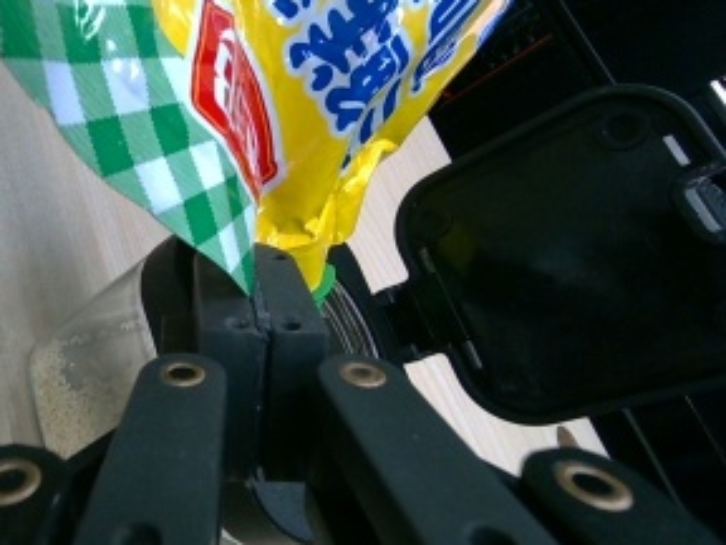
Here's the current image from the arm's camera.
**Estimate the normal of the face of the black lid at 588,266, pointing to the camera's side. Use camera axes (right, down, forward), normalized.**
(-0.40, 0.02, -0.92)

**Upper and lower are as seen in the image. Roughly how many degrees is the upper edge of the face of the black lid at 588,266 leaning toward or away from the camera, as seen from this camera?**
1 deg toward

